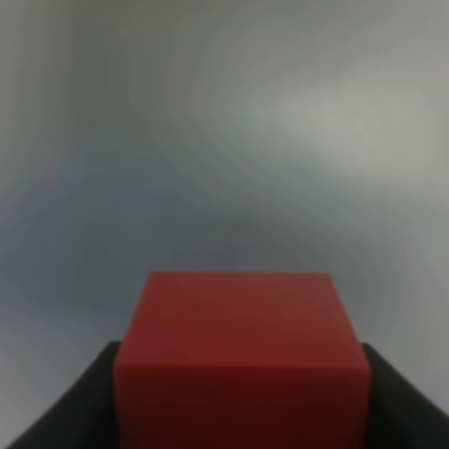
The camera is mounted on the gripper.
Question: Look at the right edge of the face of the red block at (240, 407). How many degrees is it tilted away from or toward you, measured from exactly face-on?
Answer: 3 degrees away from me

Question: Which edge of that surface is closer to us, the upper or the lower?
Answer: the upper edge

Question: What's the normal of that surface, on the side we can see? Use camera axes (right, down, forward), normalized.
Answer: [0.02, 0.24, -0.97]

